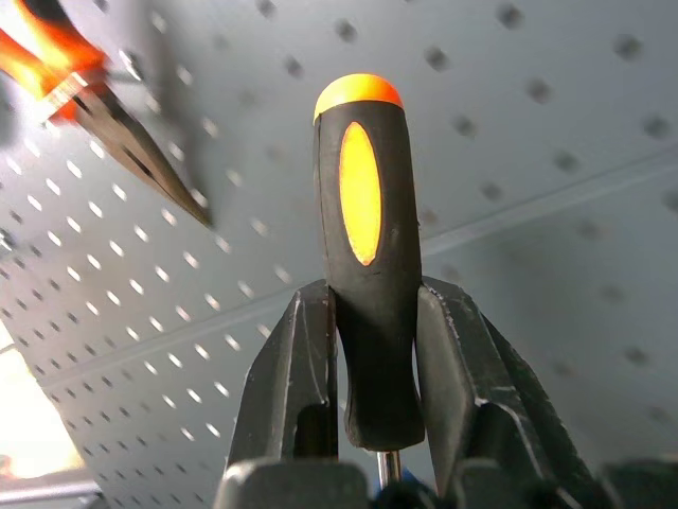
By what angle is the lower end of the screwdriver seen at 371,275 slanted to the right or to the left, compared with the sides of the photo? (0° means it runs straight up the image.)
6° right
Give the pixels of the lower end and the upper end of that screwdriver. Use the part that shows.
392,484 and 351,74
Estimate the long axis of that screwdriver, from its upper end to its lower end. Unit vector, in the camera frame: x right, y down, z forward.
x=0.10, y=0.99, z=0.02
